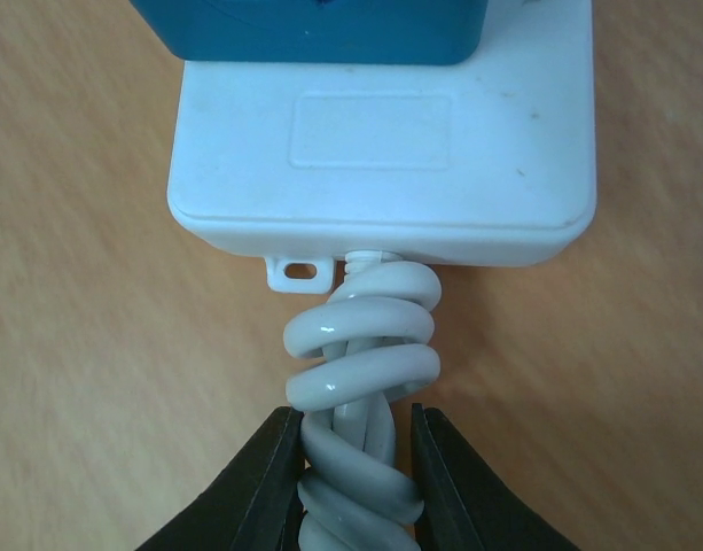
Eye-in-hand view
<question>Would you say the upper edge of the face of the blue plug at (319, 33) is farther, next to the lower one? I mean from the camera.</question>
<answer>No</answer>
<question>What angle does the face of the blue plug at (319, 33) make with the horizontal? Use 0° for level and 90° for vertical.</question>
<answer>89°</answer>
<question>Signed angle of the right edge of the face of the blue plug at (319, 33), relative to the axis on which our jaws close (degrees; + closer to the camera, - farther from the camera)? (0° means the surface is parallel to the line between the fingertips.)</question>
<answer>5</answer>
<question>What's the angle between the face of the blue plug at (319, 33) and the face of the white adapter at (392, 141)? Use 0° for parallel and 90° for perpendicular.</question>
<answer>88°</answer>
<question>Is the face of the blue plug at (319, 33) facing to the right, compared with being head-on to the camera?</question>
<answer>No</answer>
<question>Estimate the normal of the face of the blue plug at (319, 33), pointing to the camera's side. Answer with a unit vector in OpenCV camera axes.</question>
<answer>[-0.09, 0.99, -0.14]</answer>
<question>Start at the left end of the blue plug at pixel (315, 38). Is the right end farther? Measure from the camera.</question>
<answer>No</answer>
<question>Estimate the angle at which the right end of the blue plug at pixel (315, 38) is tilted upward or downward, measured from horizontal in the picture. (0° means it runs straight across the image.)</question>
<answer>0°</answer>
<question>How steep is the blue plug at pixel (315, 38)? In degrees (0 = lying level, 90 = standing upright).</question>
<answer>1°</answer>
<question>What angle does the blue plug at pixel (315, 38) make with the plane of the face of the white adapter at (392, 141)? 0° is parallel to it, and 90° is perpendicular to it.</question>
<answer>1°</answer>
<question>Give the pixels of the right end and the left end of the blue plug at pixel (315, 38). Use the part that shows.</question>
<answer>(483, 37) and (138, 40)</answer>
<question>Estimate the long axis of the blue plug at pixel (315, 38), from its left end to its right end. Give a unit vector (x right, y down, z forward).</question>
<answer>[0.99, 0.07, -0.15]</answer>
